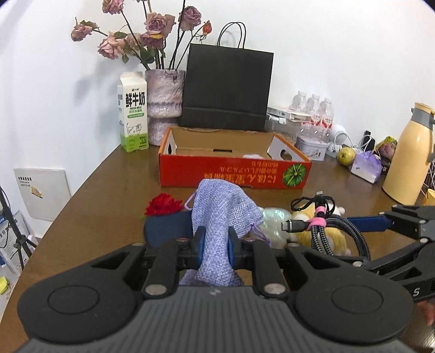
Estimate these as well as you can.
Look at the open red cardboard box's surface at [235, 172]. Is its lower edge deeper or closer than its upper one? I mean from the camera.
deeper
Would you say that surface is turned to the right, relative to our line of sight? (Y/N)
Y
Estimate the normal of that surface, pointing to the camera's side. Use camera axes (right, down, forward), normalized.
x=0.13, y=0.50, z=-0.86
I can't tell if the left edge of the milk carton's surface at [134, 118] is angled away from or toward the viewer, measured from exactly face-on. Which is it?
toward the viewer
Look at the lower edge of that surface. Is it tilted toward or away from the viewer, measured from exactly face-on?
away from the viewer
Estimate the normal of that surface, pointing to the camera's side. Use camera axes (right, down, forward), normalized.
x=0.64, y=0.39, z=-0.67
